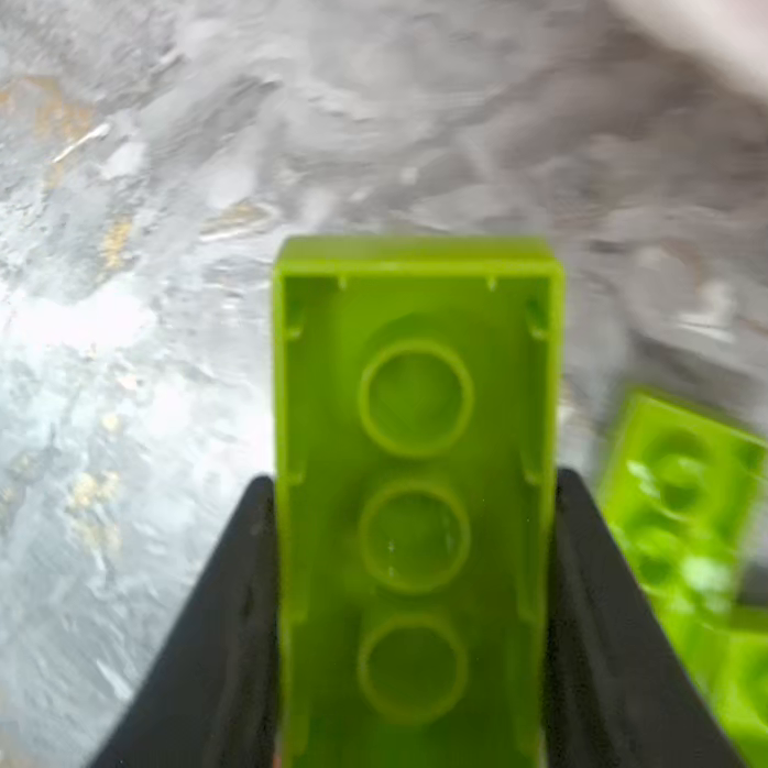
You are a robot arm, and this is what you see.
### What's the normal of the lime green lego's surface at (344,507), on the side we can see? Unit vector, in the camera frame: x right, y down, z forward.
(0.03, 0.37, -0.93)

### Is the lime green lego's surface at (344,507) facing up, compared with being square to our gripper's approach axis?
Yes

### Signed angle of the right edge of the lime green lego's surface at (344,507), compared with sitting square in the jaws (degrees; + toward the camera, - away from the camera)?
-4

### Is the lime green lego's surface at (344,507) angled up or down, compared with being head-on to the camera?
Down

